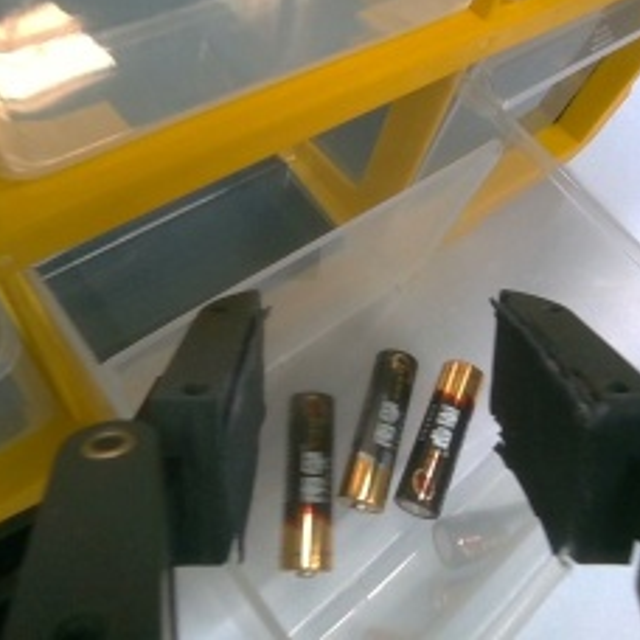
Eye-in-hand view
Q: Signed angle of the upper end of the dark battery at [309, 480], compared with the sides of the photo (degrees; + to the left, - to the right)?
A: -3
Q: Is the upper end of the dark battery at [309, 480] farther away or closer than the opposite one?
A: farther away
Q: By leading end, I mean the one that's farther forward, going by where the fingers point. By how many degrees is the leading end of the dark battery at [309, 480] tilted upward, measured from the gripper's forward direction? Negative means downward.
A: 44
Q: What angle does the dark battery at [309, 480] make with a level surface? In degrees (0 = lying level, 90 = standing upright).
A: 1°
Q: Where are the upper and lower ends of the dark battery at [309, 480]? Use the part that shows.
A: [313, 393] and [305, 574]
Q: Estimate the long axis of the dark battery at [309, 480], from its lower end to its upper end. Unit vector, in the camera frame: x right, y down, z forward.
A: [0.04, -0.89, 0.45]
